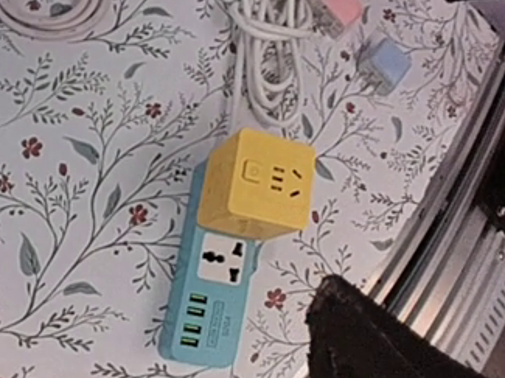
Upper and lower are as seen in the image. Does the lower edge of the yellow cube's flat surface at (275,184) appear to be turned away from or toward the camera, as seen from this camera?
toward the camera
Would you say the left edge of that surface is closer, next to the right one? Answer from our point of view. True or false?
true
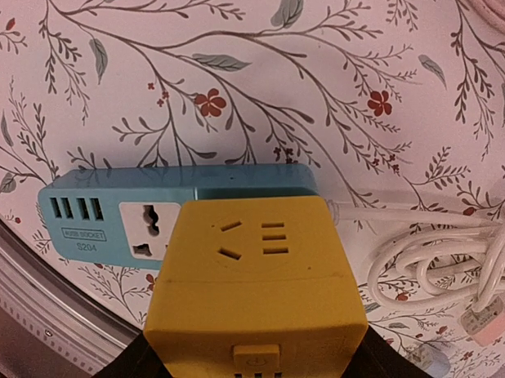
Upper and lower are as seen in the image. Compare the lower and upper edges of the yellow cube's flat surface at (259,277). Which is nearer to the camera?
the lower edge
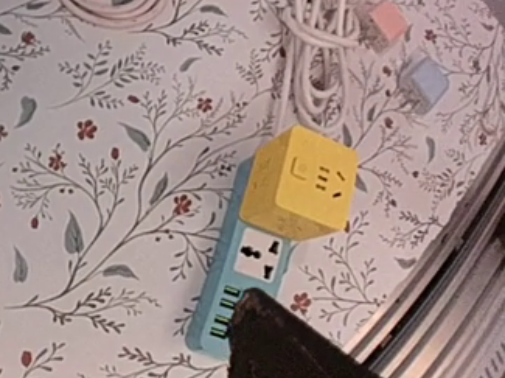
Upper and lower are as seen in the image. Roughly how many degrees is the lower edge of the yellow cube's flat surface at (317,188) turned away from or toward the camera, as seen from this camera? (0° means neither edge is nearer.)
14 degrees toward the camera
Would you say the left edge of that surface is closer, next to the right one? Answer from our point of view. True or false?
true
